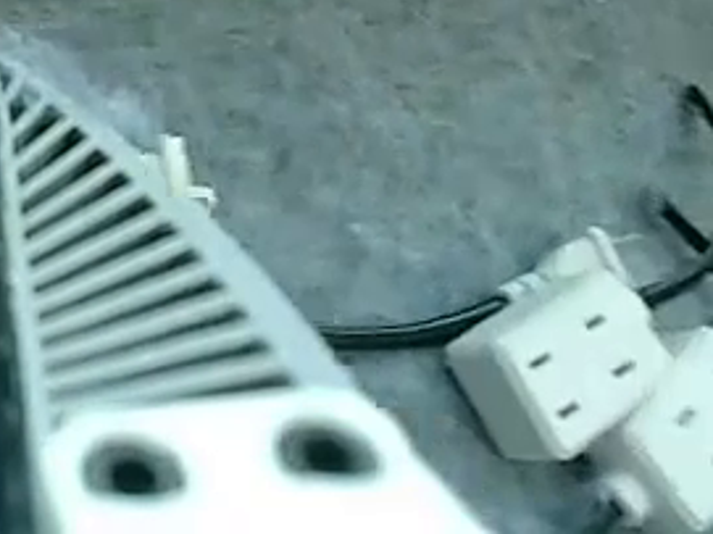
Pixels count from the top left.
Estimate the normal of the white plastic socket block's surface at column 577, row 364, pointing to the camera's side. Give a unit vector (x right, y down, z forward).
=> x=0.59, y=-0.32, z=-0.74
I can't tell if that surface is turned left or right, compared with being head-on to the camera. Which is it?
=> right
